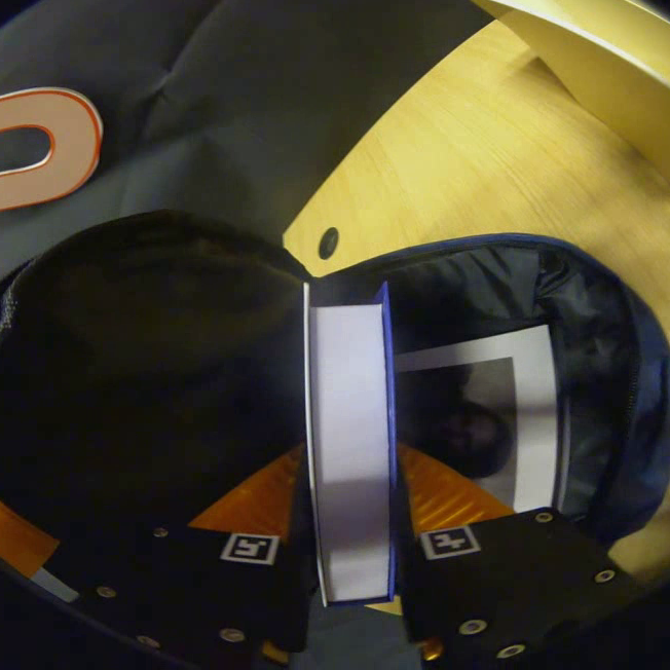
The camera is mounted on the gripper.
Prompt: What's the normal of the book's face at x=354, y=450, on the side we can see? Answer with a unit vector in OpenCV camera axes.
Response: (-0.02, -0.26, -0.97)

